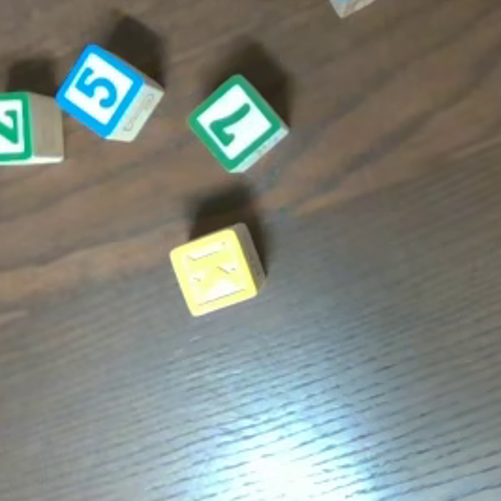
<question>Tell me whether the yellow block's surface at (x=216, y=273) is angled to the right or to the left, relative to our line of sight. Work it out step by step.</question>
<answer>Normal (right, down, forward): (-0.16, 0.14, -0.98)
Result: to the left</answer>
